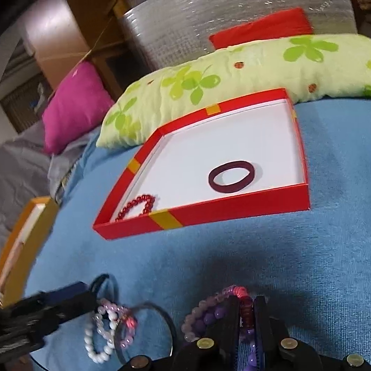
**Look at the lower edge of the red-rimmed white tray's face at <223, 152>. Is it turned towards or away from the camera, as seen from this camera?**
Towards the camera.

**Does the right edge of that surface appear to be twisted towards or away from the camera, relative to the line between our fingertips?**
Towards the camera.

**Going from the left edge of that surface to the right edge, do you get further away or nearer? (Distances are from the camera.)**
Nearer.

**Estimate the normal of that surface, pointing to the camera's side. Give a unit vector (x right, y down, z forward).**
[-0.48, -0.71, -0.52]

